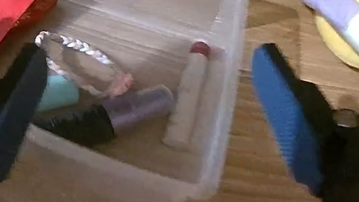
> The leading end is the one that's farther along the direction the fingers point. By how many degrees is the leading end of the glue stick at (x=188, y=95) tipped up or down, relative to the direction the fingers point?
24 deg up
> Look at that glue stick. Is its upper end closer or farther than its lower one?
farther
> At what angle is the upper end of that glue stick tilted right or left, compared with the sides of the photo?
14 deg right
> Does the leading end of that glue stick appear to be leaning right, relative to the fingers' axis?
yep
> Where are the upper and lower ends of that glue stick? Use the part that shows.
(x=201, y=41) and (x=175, y=148)
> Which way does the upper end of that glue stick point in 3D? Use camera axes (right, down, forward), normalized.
[0.22, -0.85, 0.47]
